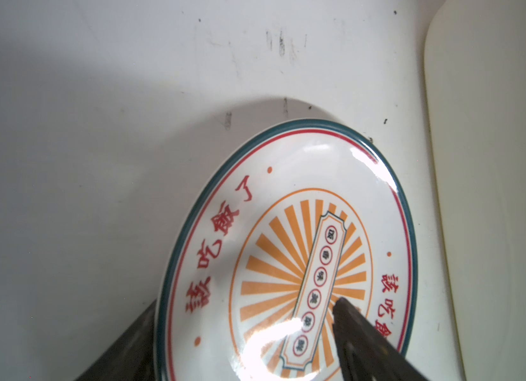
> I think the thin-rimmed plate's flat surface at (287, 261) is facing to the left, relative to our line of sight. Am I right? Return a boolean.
False
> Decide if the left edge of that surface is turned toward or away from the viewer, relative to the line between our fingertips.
Toward.
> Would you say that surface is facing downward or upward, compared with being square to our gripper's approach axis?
Up.
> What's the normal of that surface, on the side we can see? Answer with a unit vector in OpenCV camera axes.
[0.51, 0.01, -0.86]
